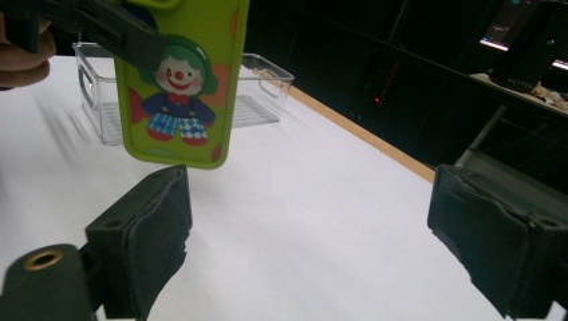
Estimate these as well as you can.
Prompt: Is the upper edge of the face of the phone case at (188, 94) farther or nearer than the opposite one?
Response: Nearer

